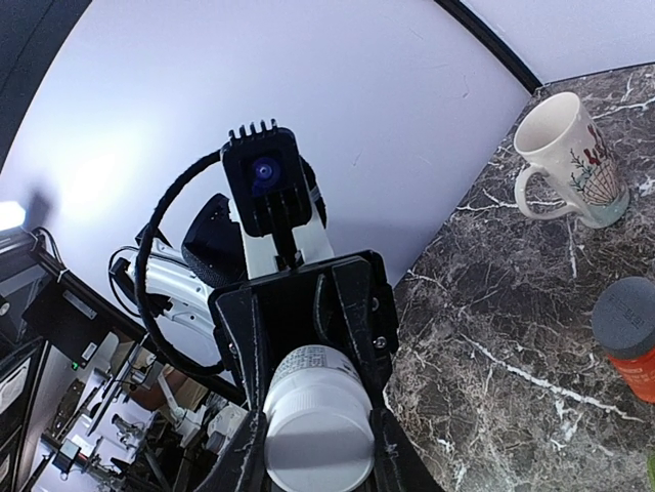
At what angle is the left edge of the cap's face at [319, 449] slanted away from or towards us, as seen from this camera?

0°

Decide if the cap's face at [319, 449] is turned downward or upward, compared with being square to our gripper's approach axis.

up

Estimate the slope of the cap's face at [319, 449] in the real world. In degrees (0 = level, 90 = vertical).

76°

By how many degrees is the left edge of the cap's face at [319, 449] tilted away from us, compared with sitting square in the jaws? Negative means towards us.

0

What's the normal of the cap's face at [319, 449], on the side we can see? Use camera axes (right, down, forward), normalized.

[0.03, -0.08, -1.00]

